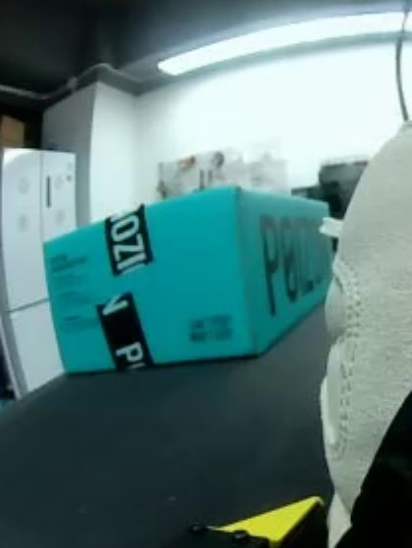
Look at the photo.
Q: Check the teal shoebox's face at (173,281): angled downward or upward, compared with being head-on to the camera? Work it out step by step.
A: Normal (right, down, forward): x=-0.45, y=0.15, z=-0.88
Result: Down.
